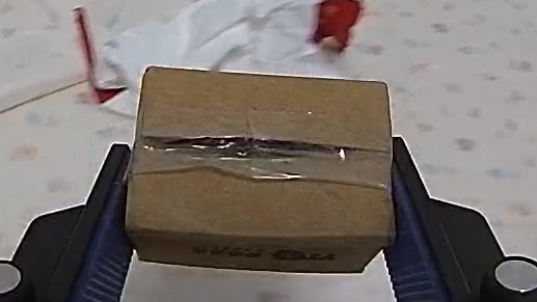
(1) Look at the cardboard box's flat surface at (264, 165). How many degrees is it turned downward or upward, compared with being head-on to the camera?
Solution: 24° up.
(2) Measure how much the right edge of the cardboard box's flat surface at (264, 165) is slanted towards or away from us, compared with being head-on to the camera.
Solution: 5° away.
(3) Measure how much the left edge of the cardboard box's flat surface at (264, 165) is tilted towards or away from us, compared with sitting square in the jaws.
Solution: 3° towards.
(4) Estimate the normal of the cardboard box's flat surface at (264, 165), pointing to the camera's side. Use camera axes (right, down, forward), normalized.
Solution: (0.09, -0.42, -0.90)
